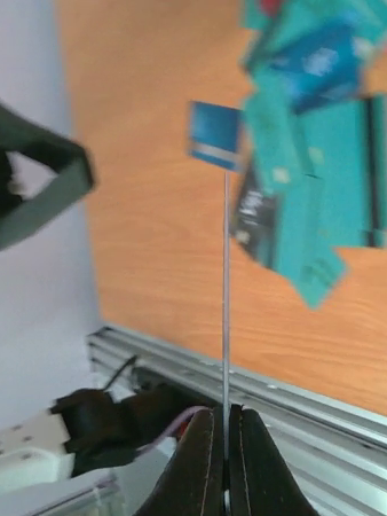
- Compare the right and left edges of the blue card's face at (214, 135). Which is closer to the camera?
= right
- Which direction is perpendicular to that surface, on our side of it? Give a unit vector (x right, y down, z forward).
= x=-0.84, y=0.16, z=-0.51
